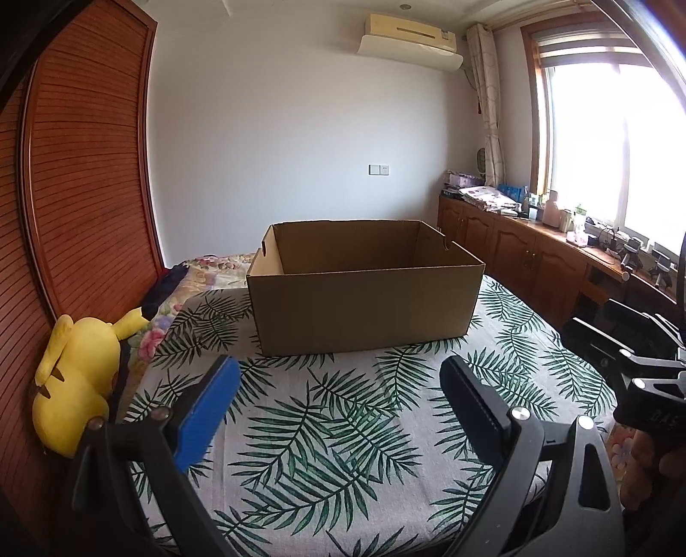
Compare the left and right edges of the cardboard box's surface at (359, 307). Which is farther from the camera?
the right edge
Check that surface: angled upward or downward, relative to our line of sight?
downward
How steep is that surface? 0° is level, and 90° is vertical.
87 degrees
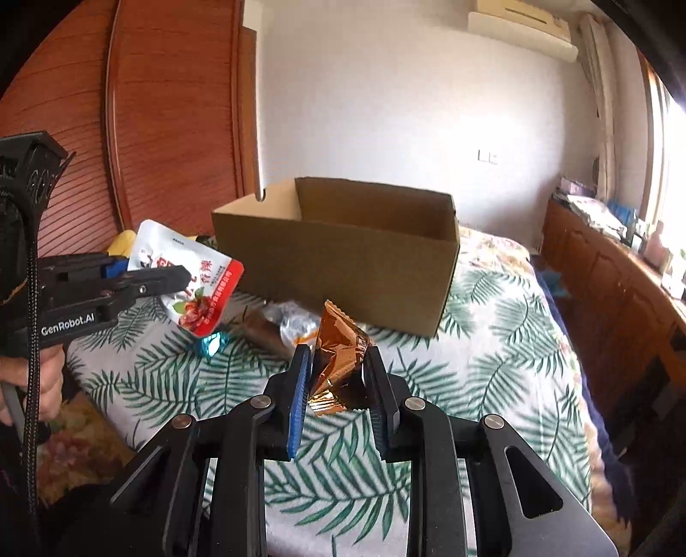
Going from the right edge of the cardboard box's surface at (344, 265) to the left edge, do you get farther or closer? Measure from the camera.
farther
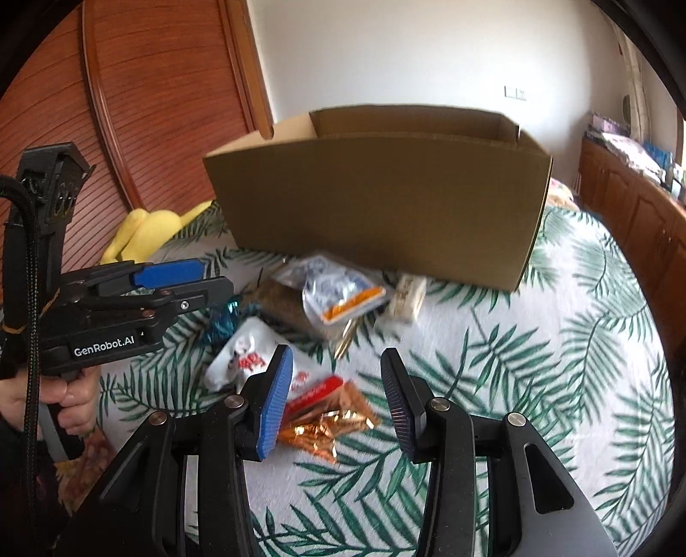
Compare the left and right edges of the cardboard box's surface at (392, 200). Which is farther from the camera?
the left edge
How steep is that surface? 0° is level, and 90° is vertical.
88 degrees
